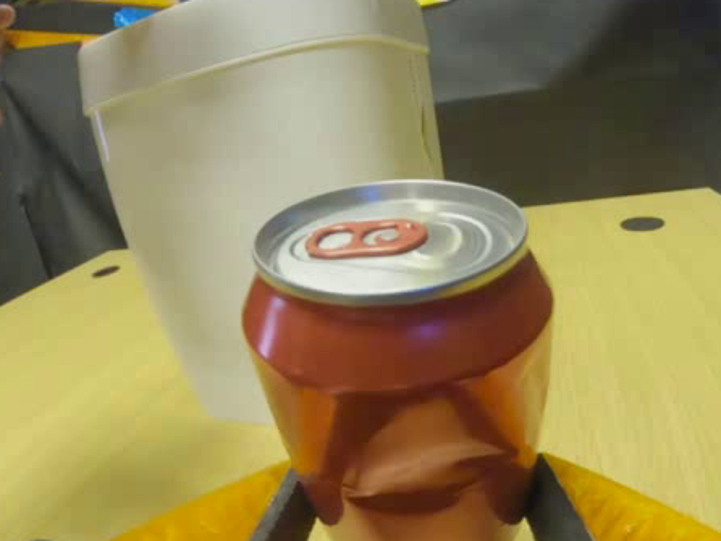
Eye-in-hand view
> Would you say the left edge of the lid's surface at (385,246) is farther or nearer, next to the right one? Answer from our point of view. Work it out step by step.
Normal (right, down, forward): [-0.12, -0.84, -0.53]
Result: Farther
